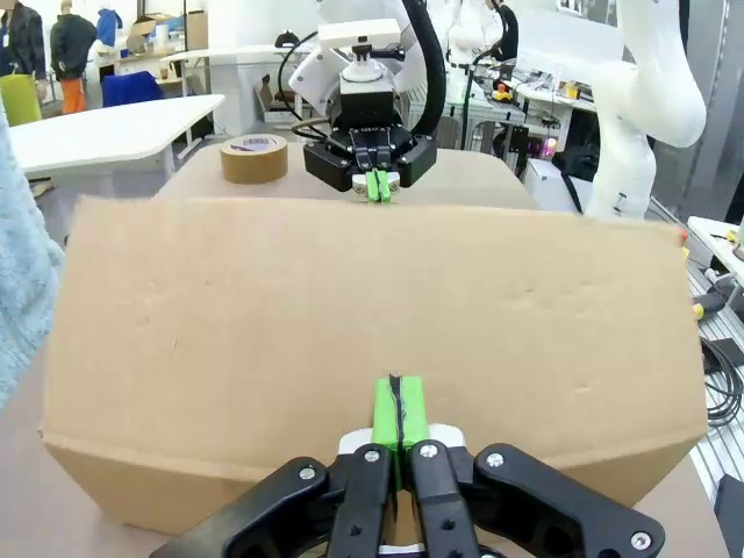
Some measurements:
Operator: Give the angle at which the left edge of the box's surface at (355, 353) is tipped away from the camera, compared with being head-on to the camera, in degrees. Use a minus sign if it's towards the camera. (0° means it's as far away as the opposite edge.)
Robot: 0
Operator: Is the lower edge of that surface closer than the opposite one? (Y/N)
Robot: Y
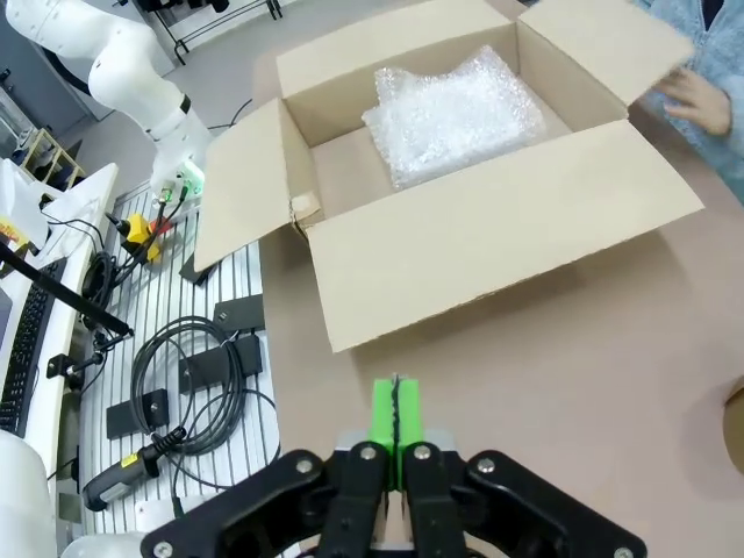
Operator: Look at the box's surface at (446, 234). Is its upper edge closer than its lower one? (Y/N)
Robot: N
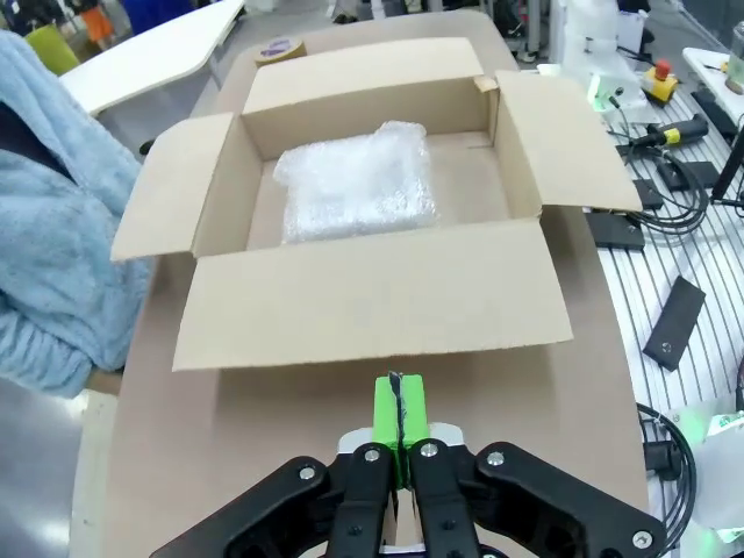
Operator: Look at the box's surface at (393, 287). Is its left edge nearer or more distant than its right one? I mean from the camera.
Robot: more distant
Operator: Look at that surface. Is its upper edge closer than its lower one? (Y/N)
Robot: N
